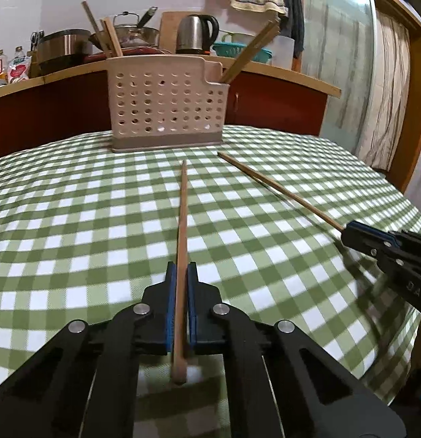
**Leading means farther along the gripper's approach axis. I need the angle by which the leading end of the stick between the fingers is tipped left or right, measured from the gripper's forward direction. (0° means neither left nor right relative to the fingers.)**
right by 1 degree

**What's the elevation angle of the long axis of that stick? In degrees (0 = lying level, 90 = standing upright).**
2 degrees

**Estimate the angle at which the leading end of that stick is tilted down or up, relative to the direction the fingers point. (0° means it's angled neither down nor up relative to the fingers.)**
up by 22 degrees

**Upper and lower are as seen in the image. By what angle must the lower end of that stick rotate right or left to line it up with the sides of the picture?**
turn it right by 1 degree

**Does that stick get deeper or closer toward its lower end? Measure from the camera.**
closer

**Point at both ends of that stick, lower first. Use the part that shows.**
(179,384) and (184,160)

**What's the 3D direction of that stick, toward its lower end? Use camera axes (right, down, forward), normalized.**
[0.09, 0.61, -0.79]

